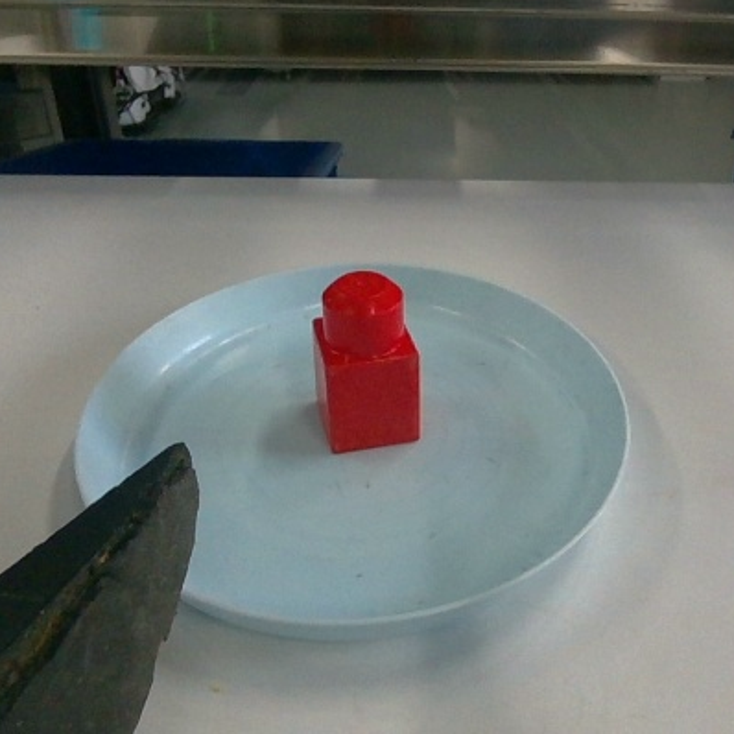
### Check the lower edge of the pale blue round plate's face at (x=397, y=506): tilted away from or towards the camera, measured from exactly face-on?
Towards.

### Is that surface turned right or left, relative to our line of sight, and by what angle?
Left by 1 degree.

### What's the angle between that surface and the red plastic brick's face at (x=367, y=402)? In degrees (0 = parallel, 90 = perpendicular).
89 degrees.

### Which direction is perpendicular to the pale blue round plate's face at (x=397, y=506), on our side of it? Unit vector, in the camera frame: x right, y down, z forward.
x=-0.03, y=-0.77, z=-0.63

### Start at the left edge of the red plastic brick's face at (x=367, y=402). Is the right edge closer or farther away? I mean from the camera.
Farther away.

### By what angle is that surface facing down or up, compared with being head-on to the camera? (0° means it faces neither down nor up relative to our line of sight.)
Down by 40 degrees.

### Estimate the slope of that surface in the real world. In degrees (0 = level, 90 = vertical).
89 degrees.

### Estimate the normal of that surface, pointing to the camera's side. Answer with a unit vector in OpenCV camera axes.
x=0.18, y=0.60, z=-0.78

